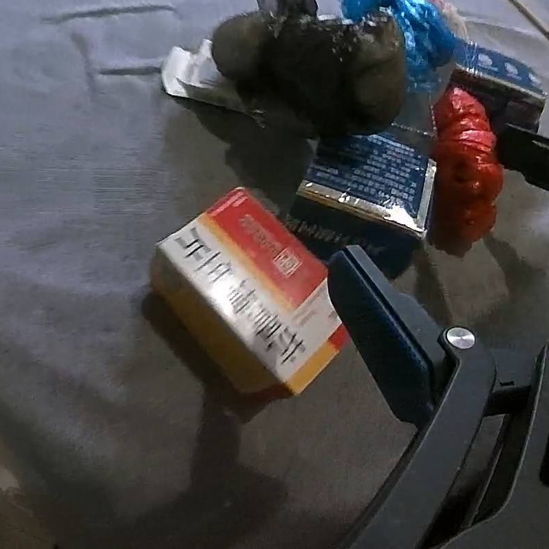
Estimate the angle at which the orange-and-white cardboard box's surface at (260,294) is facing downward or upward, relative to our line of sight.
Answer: 17 degrees upward
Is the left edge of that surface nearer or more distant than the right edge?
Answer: nearer
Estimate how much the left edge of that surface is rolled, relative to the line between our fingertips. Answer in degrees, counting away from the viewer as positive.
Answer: 0
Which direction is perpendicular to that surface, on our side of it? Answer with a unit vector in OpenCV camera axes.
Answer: (0.28, -0.33, -0.90)
